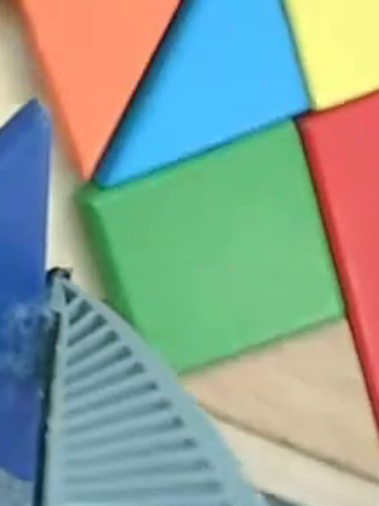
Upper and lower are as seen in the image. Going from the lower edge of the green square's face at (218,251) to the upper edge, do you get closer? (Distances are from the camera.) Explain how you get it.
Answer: Normal (right, down, forward): [0.36, 0.28, -0.89]
Result: Yes.
